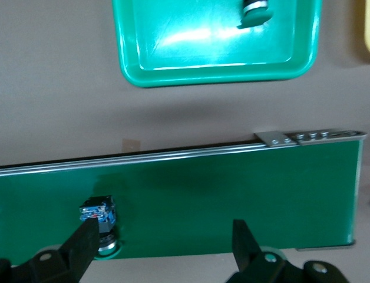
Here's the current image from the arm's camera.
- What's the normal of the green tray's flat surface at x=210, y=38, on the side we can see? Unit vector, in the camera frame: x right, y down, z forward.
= [-0.05, 0.28, -0.96]
